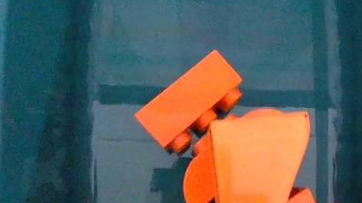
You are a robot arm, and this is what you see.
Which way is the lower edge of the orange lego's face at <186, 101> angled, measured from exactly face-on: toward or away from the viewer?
Toward
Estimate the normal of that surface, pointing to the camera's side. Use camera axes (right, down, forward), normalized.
(-0.05, -0.22, -0.97)
